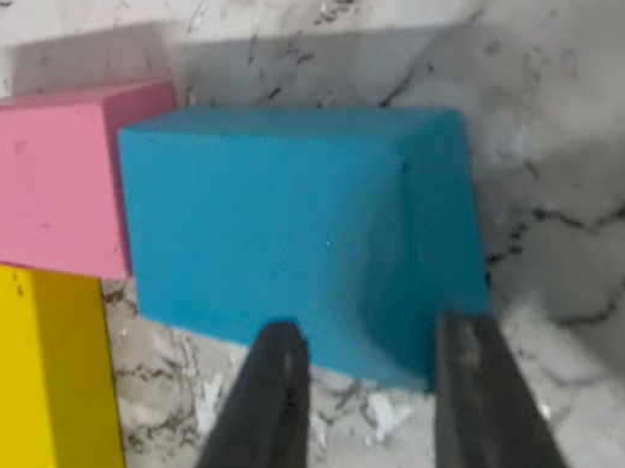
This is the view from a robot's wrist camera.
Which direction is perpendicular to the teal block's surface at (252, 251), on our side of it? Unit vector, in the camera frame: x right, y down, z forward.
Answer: x=-0.68, y=0.25, z=-0.69
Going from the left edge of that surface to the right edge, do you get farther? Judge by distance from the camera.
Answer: no
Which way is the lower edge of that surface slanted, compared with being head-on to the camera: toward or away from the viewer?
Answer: away
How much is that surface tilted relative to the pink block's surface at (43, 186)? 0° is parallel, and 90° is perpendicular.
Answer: 4 deg
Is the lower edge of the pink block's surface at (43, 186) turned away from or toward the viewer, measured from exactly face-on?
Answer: away
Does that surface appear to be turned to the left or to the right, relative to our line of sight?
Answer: left
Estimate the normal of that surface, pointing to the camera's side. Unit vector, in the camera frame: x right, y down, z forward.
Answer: x=-0.66, y=0.31, z=-0.68
